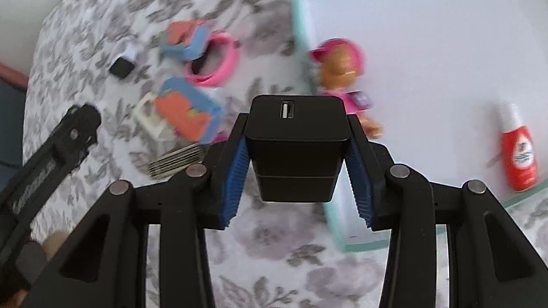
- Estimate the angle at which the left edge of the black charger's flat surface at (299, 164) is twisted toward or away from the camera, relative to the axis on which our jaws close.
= away by 3°
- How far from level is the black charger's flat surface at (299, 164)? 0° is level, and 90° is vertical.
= 56°
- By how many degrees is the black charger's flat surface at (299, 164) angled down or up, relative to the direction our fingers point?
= down by 19°
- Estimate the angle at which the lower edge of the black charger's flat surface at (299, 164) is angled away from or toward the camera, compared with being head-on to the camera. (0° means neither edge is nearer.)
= away by 58°
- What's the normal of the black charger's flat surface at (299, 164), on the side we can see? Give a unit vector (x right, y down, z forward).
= (-0.10, 0.83, -0.55)
